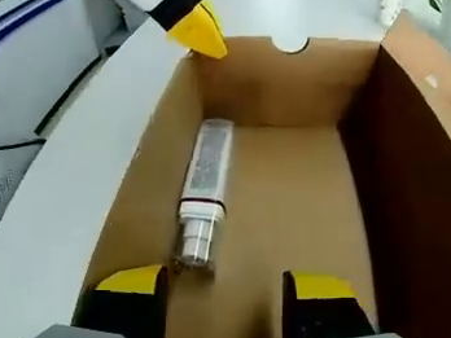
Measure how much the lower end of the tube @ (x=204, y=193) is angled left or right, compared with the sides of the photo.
10° left.

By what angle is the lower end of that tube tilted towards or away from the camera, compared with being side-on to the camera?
33° towards.

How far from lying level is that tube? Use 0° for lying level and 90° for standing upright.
5°.

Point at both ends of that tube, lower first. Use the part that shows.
(x=191, y=268) and (x=217, y=118)

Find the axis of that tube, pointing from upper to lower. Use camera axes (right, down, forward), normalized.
x=-0.11, y=0.81, z=-0.58

